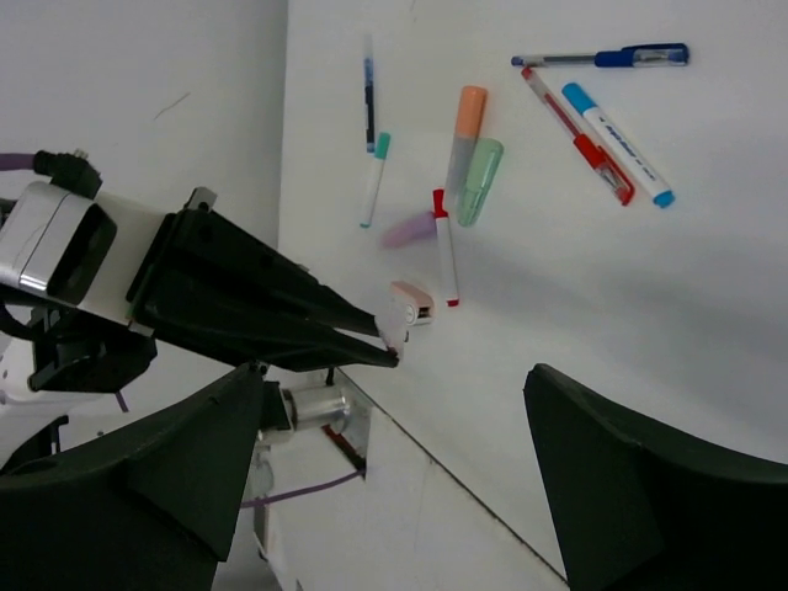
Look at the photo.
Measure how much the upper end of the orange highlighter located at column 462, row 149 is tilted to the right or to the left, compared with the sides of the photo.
To the right by 13 degrees
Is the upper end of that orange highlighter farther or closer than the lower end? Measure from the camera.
Closer
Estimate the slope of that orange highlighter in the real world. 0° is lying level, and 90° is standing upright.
3 degrees
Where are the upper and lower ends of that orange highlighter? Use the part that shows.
column 476, row 86 and column 449, row 208
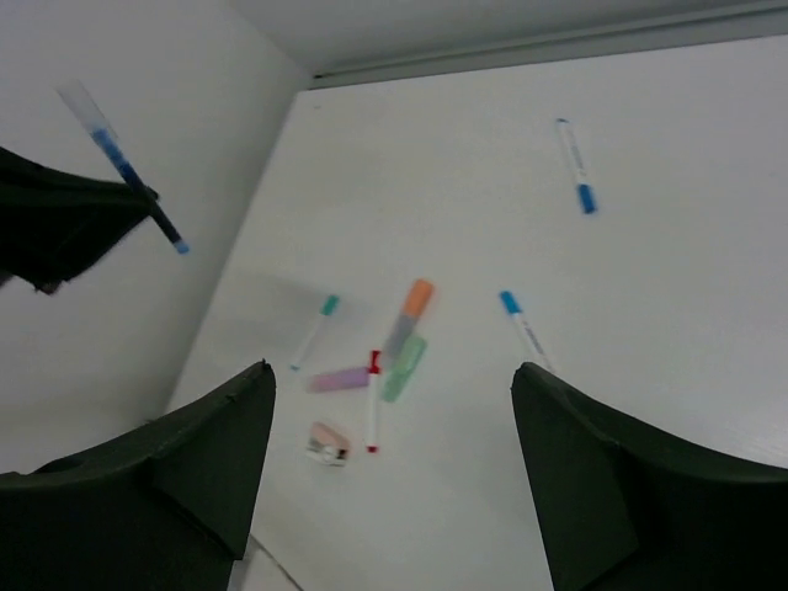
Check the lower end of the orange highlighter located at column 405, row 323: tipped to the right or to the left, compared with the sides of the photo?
To the left
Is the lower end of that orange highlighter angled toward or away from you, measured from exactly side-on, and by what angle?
Away from me by 13 degrees
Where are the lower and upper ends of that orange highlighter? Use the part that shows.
column 383, row 365 and column 427, row 281
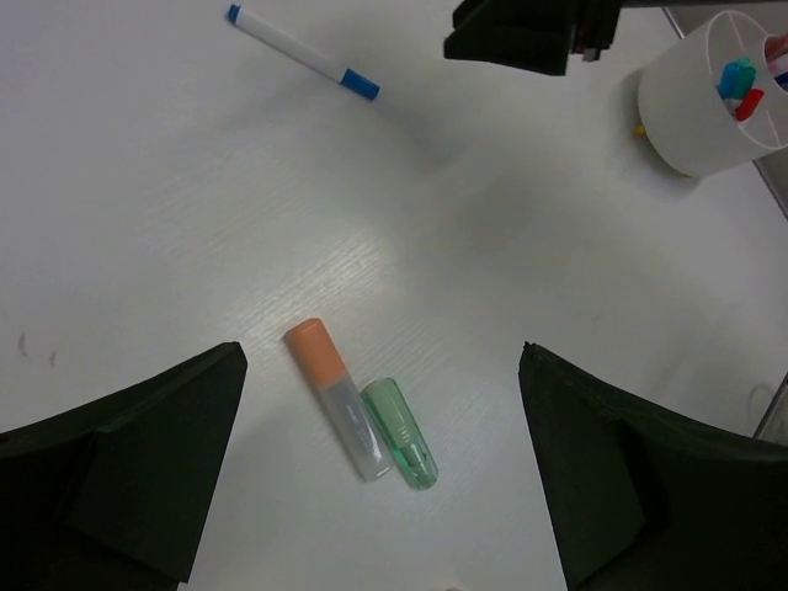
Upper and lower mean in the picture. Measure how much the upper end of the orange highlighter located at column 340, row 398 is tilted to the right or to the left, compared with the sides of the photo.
To the left by 27 degrees
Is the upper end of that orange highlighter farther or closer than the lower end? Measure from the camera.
Closer
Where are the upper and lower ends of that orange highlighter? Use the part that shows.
column 302, row 322 and column 379, row 477
